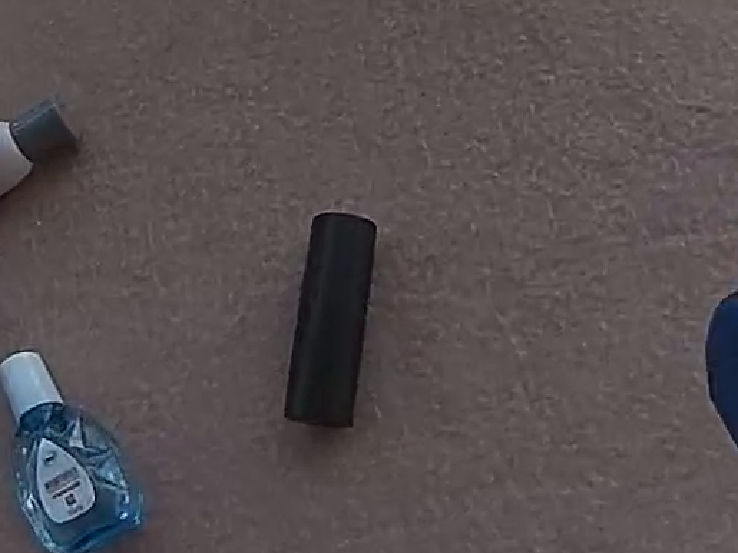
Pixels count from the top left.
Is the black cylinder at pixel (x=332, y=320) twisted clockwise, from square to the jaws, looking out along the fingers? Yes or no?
Yes.
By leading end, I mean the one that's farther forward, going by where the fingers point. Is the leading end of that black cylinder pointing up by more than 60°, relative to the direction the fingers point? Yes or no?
No.
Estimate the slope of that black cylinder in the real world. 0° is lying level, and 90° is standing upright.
2°.
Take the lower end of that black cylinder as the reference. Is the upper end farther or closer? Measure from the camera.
Farther.
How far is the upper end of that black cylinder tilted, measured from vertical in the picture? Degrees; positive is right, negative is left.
7
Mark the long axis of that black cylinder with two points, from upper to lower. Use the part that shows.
(x=344, y=211) and (x=319, y=428)
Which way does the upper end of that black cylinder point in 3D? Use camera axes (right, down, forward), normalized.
(0.10, -0.97, 0.22)
